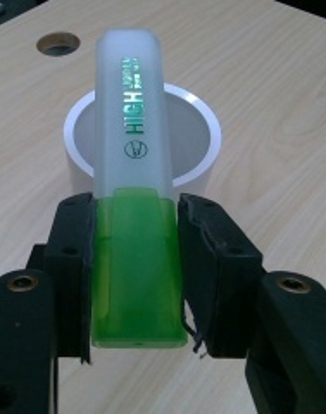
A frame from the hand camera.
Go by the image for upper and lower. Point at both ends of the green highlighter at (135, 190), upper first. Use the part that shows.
(127, 28) and (142, 348)
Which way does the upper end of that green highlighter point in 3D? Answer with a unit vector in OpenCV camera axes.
(-0.07, -0.88, 0.47)
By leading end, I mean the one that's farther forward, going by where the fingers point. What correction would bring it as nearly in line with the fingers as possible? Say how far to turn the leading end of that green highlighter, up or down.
turn it 44° down
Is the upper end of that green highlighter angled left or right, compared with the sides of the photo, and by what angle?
3° left
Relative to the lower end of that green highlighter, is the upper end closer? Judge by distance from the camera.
no
